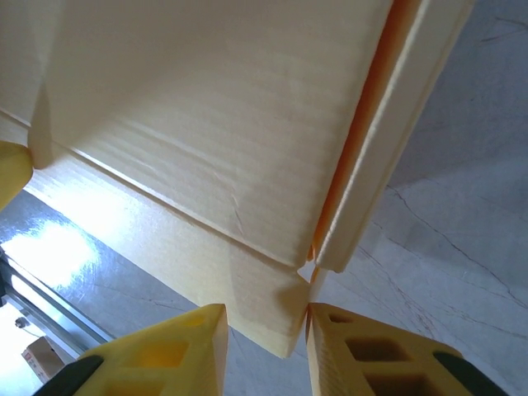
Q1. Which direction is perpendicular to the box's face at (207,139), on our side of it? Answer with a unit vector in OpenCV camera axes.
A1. [-0.44, 0.35, -0.83]

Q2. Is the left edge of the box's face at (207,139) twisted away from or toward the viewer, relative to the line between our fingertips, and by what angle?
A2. 26 degrees away

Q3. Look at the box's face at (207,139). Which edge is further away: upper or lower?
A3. Lower

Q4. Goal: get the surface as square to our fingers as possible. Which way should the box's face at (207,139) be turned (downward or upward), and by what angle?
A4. Turn it 4 degrees down

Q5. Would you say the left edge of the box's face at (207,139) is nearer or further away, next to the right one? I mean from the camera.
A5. Further away

